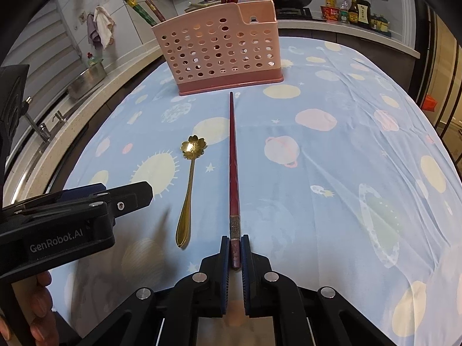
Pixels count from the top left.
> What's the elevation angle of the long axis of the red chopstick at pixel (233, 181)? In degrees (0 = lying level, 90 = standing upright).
0 deg.
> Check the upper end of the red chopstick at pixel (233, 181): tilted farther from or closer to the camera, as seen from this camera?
Farther.
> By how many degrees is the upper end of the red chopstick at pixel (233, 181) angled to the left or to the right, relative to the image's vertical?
2 deg left.
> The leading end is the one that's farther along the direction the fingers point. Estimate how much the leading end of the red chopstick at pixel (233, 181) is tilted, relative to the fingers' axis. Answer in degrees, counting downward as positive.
-44
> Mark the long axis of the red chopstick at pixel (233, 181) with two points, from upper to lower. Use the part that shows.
(231, 91) and (236, 270)
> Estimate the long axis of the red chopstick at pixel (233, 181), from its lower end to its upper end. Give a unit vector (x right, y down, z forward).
[-0.01, -0.78, 0.62]
